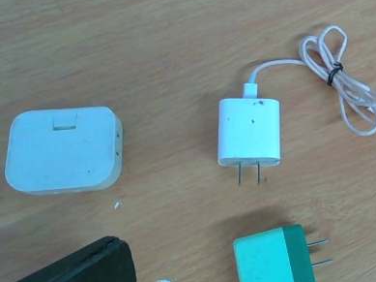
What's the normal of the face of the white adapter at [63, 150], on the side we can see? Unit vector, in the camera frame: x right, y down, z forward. x=-0.15, y=-0.29, z=-0.95
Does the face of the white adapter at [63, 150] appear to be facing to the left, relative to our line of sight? Yep.
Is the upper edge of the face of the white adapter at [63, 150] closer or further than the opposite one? Further.
